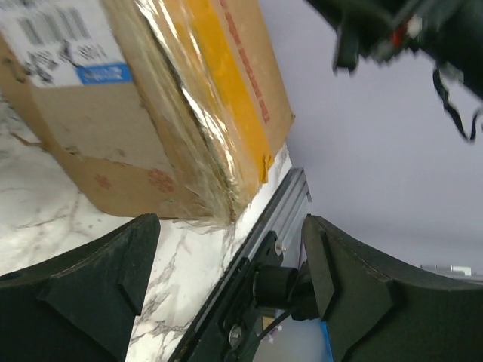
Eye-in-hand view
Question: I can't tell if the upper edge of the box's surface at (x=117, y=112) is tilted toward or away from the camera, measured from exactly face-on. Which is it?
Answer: toward

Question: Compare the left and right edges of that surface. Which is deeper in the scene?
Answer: left

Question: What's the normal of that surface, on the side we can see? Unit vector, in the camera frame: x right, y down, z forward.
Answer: (-0.38, 0.62, -0.69)

